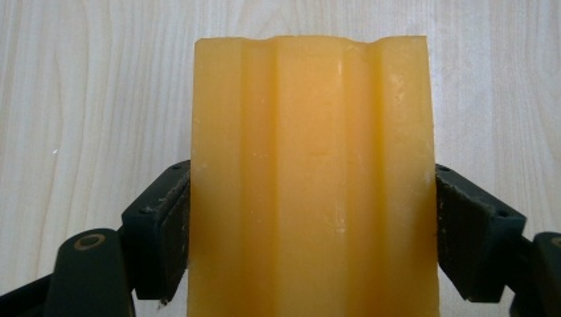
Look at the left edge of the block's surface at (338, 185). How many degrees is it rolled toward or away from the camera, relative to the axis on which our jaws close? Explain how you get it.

Normal (right, down, forward): (0.04, -0.06, -1.00)
Line between the fingertips: (1.00, 0.00, 0.00)
Result: 2 degrees toward the camera.

